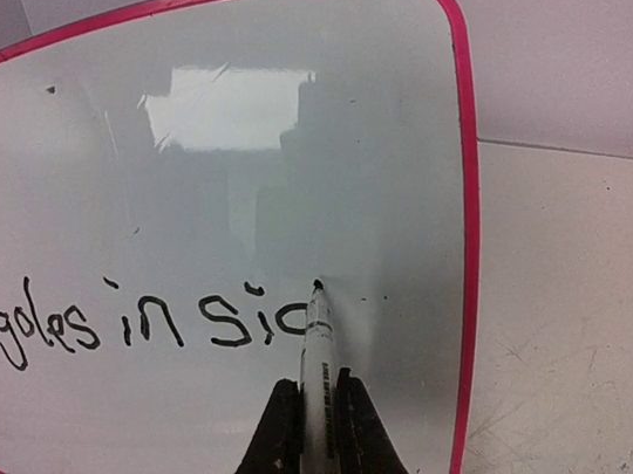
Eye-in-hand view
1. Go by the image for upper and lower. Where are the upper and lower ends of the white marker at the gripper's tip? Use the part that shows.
<319, 280> and <319, 473>
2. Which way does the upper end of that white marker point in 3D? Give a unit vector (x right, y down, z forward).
[0.01, -0.27, 0.96]
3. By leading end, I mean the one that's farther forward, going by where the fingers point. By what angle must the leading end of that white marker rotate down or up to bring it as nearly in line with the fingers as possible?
Turn it up by 17°.
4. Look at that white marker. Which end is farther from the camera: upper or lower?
Upper.
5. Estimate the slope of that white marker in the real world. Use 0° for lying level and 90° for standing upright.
30°.
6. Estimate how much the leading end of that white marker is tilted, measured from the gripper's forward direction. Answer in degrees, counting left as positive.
0
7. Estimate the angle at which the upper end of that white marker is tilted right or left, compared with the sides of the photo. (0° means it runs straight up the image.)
0°.
